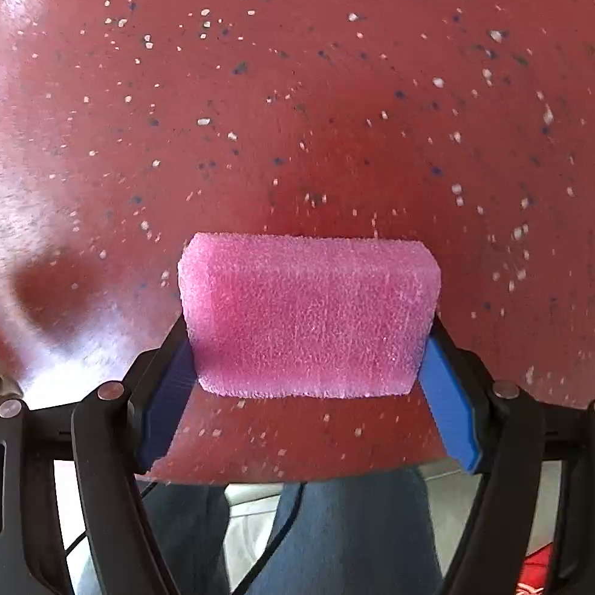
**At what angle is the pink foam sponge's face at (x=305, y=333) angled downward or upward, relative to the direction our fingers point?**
2 degrees down

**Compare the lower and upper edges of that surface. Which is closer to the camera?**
Upper

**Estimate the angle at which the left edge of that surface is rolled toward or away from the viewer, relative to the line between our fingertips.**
0 degrees

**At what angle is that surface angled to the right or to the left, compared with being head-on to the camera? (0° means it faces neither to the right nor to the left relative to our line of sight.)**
0 degrees

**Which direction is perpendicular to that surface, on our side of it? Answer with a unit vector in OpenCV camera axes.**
(-0.02, 0.47, -0.88)

